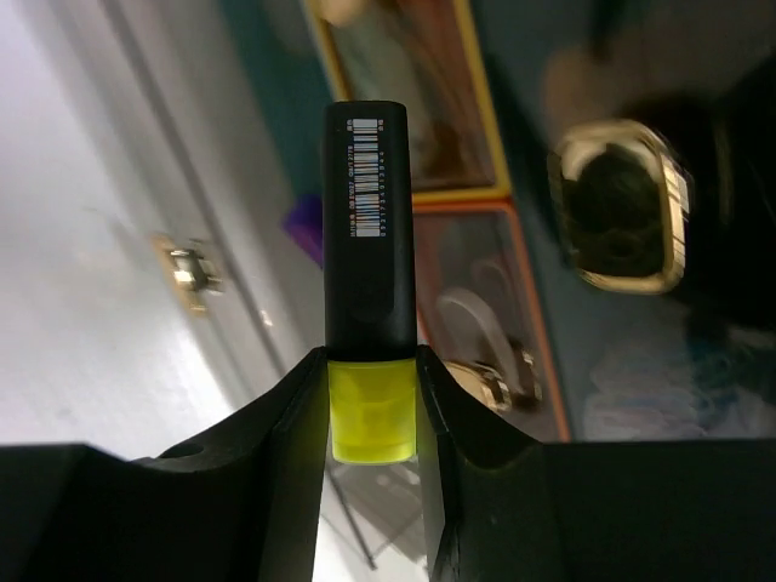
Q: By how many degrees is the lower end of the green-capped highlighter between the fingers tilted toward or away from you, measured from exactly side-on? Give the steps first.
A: Ends: lower [372, 463]; upper [364, 102]
Axis, upper to lower (right, down, forward): x=0.02, y=1.00, z=-0.10
Result: toward by 7 degrees
